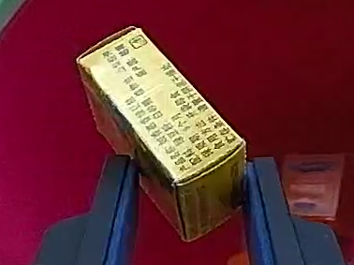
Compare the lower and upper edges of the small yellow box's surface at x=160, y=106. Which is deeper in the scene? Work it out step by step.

Normal (right, down, forward): x=-0.08, y=-0.56, z=-0.82
Result: The upper edge

